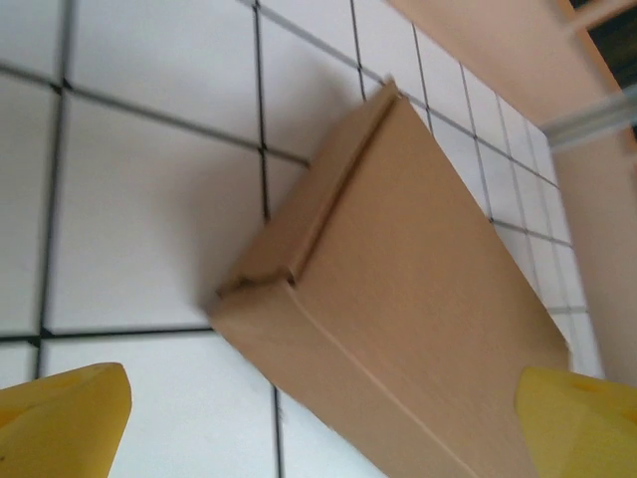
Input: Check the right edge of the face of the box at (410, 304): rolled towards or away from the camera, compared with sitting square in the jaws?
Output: Away.
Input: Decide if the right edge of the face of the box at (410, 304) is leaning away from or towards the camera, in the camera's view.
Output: Away.
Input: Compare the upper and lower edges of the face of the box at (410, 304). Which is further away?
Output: Upper.
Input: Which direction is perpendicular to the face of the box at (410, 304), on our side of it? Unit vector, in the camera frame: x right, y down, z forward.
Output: x=0.67, y=-0.25, z=-0.70
